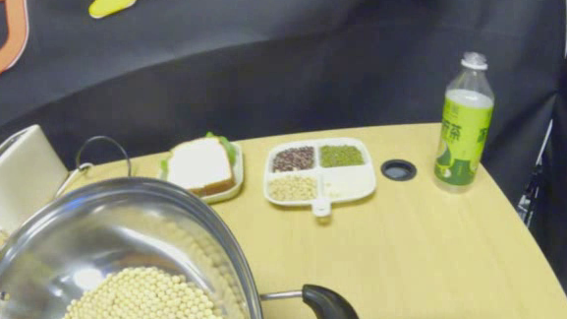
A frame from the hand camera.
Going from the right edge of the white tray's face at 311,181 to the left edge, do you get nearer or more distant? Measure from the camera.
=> more distant
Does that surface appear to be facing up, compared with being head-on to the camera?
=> yes
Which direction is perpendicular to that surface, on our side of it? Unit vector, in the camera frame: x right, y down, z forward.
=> x=-0.19, y=-0.81, z=-0.55
